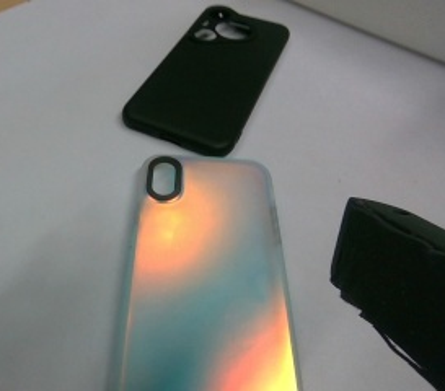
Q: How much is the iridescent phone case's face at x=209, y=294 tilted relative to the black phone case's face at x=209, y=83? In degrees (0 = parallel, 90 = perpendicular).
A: 2°
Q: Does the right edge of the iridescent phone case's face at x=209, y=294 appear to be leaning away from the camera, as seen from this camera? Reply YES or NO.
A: YES
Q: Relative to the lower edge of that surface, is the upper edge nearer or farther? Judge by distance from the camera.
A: farther
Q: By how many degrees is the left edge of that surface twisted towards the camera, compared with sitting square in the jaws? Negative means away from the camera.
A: -1
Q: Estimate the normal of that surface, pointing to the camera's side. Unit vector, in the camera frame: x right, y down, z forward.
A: (0.20, -0.58, -0.79)
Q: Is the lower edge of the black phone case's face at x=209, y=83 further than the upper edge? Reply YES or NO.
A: NO
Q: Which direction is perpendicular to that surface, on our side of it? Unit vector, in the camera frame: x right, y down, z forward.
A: (0.23, -0.57, -0.79)
